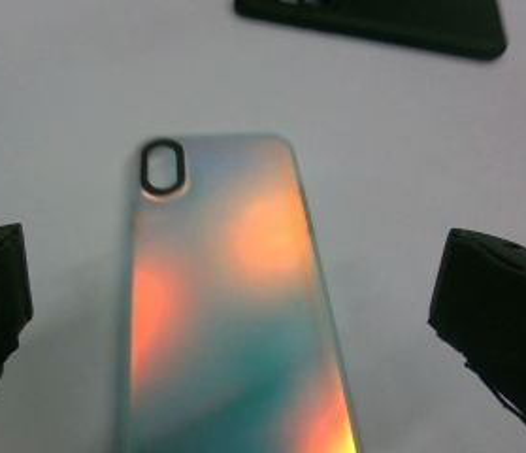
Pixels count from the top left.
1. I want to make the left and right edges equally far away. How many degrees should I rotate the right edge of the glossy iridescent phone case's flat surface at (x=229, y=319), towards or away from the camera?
turn it 6 deg towards the camera
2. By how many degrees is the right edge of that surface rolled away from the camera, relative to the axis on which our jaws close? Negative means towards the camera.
1
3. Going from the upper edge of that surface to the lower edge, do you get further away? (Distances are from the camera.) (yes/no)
no
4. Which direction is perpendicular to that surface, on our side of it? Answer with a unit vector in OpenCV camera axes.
(0.17, -0.52, -0.84)
